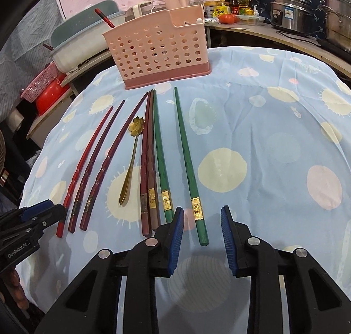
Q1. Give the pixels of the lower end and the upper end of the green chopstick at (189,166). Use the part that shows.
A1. (205,246) and (175,87)

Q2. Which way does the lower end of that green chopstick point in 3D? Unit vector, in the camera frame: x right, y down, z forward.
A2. x=0.10, y=0.80, z=-0.59

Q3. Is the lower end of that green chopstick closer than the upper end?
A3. Yes.

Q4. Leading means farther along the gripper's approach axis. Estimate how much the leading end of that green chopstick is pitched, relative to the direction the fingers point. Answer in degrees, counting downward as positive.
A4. -42

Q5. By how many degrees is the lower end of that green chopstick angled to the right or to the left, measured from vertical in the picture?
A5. 11 degrees to the right.

